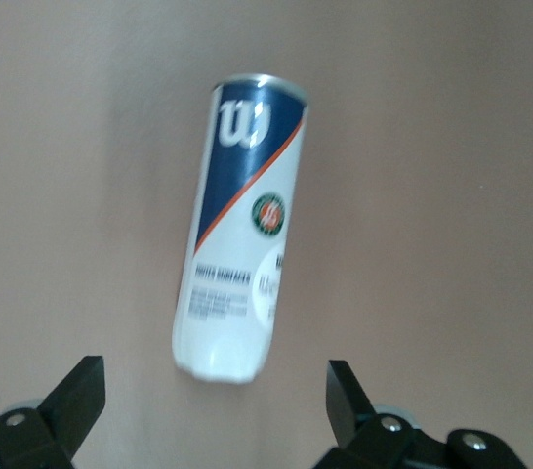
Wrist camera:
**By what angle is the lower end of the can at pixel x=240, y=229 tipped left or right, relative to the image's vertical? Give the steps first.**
Ends: lower x=217, y=381; upper x=264, y=74
Result: left by 9°

